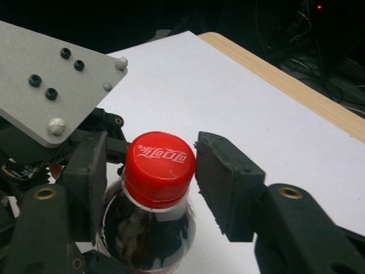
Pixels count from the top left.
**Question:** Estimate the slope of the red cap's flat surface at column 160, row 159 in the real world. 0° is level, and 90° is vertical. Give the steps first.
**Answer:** Normal (right, down, forward): [0.25, -0.70, -0.67]
Up: [0.20, -0.65, -0.73]
Result: 5 degrees

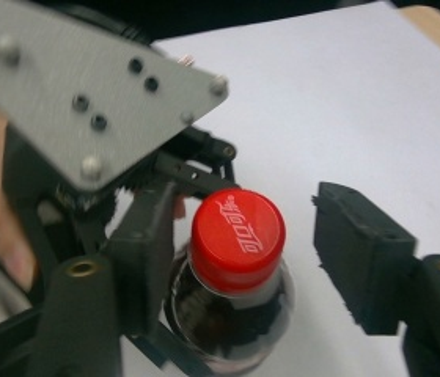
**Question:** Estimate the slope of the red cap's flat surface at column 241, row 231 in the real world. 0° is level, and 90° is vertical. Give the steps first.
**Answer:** Normal (right, down, forward): [0.06, -0.52, -0.85]
Up: [0.01, -0.56, -0.83]
Result: 4 degrees

